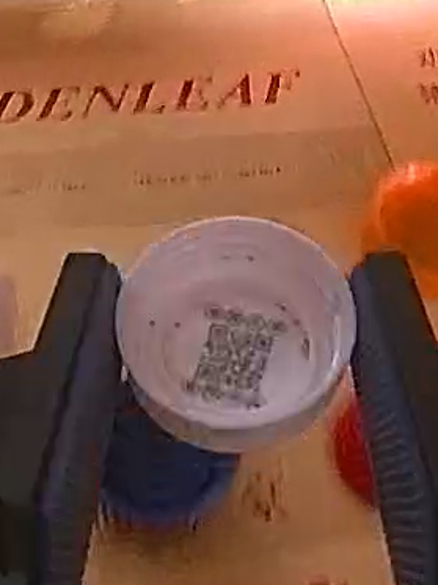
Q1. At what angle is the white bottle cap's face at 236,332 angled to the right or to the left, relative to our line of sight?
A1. right by 6°

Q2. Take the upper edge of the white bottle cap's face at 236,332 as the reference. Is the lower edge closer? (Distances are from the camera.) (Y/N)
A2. Y

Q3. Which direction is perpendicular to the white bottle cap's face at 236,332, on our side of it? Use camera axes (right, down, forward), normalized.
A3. (0.09, -0.21, -0.97)

